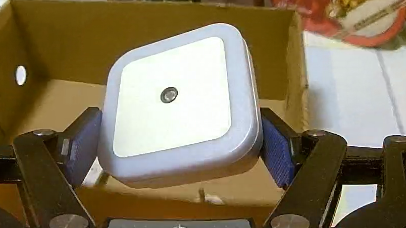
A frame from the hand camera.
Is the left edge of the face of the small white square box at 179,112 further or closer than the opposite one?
further
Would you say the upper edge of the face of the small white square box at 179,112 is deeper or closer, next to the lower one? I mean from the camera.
deeper
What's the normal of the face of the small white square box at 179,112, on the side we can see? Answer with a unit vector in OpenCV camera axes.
(-0.33, -0.49, -0.81)
